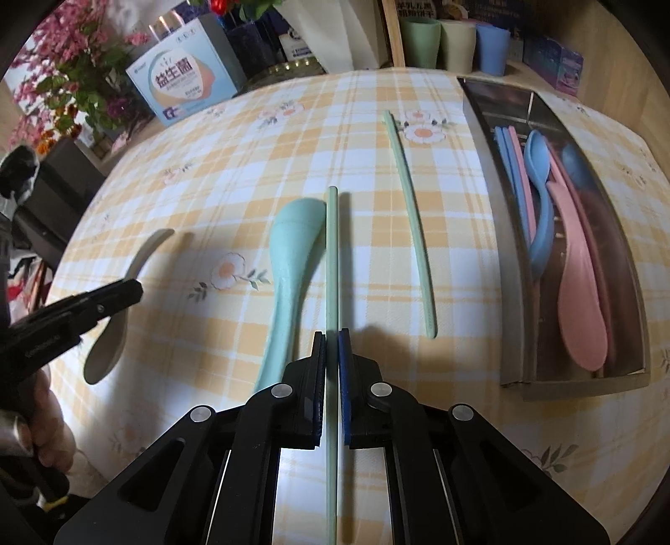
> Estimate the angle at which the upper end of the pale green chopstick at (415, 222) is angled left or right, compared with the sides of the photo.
left by 11°
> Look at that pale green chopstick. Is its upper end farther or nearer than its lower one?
farther
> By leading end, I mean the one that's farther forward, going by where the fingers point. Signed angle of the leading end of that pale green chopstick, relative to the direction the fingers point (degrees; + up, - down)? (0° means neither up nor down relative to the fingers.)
49
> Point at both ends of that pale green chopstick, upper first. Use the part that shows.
(386, 110) and (431, 338)
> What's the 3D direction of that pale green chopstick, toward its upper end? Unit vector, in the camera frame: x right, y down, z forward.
[0.02, -0.88, 0.47]
